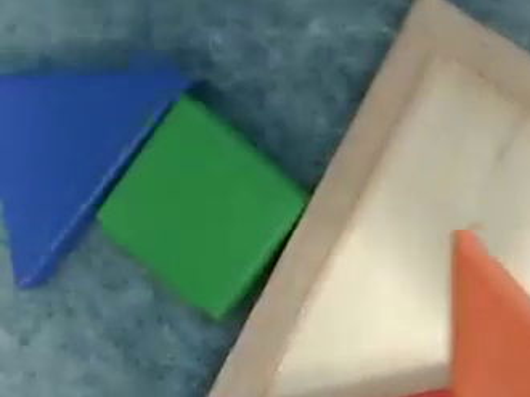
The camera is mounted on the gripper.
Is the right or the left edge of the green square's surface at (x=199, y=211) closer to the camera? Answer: right
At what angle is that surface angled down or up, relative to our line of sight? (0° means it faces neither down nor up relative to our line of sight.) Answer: down by 6°
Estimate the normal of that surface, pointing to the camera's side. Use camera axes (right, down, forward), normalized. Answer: (-0.37, 0.07, -0.93)
